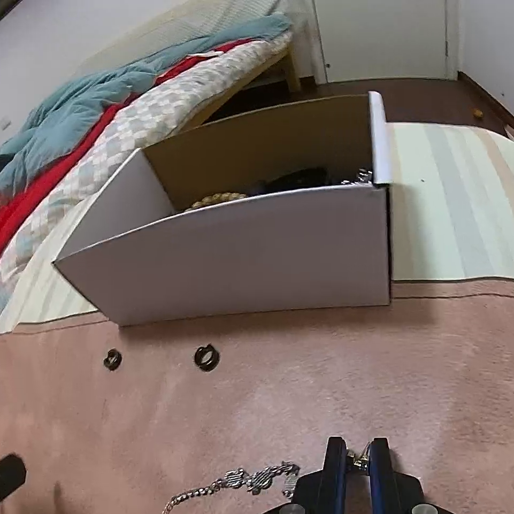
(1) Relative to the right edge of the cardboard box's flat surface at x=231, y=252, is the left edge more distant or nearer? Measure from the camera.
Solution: More distant.
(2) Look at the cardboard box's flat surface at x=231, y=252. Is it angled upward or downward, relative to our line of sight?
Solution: Downward.
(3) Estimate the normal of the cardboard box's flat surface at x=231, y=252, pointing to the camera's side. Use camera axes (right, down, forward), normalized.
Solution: x=-0.18, y=0.72, z=-0.67
